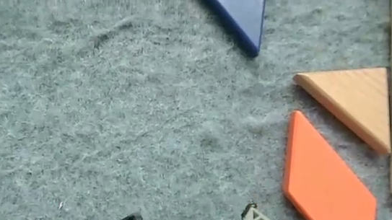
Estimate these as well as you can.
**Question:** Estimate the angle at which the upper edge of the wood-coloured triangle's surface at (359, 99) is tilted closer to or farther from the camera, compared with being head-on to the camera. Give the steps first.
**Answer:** Normal (right, down, forward): [0.01, -0.19, -0.98]
Result: 13° farther from the camera

